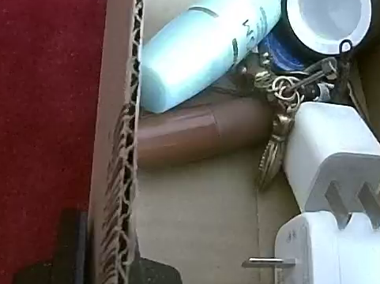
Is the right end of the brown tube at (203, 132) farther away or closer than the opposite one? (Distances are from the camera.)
Farther away
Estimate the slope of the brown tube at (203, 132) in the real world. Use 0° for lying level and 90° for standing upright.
1°
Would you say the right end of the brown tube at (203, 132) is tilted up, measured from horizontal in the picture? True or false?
True
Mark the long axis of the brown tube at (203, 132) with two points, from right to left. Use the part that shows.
(272, 116) and (134, 148)
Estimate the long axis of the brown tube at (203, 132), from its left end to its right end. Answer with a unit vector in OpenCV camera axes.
x=0.91, y=-0.21, z=0.36
